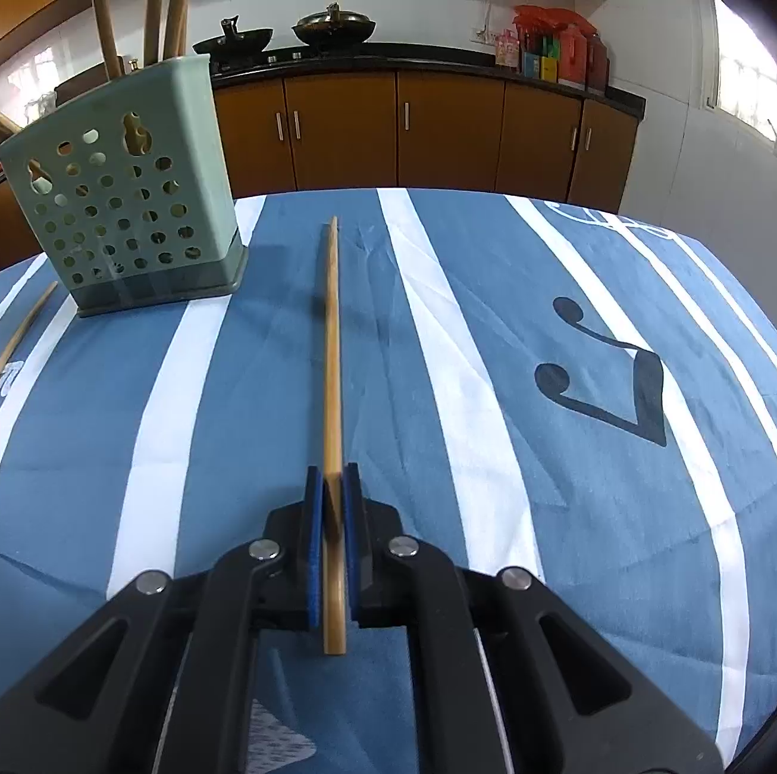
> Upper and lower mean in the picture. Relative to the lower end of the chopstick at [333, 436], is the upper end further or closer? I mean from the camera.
further
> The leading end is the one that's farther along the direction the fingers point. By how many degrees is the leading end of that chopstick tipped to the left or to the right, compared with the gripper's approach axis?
0°
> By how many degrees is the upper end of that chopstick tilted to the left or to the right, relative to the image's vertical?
0°
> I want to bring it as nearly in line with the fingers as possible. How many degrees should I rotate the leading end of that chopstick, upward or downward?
turn it 36° down
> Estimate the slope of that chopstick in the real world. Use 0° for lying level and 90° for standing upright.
0°
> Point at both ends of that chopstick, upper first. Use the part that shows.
[331, 216] and [334, 654]
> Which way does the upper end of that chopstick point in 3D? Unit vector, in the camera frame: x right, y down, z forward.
x=-0.10, y=-0.77, z=0.63
